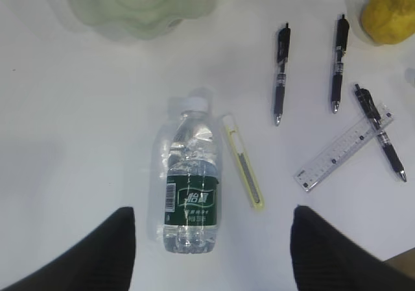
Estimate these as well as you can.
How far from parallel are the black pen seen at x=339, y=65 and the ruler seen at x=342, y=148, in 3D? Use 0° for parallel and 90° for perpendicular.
40 degrees
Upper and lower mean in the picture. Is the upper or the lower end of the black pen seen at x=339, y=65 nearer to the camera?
Lower
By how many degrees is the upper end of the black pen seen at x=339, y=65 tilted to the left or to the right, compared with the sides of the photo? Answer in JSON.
{"direction": "right", "degrees": 6}
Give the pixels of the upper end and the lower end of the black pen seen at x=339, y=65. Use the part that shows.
x=344, y=14 and x=334, y=113
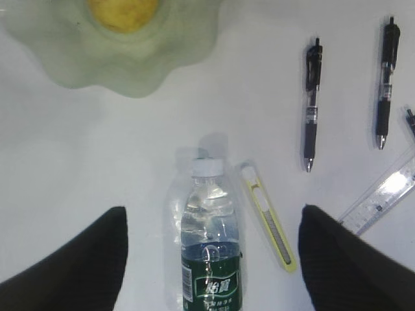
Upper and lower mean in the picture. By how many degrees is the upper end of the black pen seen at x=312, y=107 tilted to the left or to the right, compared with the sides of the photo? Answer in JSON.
{"direction": "right", "degrees": 3}
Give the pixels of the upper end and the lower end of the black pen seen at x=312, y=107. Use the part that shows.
x=315, y=38 and x=309, y=172
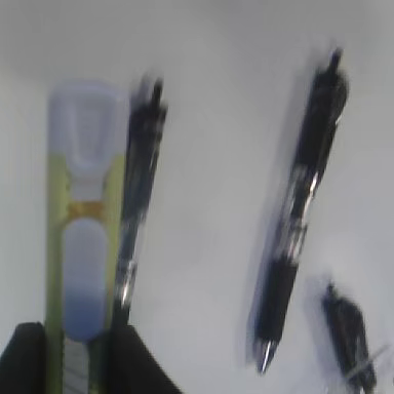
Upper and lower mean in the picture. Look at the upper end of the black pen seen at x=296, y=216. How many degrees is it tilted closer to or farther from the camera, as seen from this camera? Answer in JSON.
{"direction": "none", "degrees": 0}
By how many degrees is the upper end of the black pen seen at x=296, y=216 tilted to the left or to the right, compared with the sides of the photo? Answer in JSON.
{"direction": "right", "degrees": 14}
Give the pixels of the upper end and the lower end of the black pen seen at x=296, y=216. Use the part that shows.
x=337, y=49 and x=258, y=372
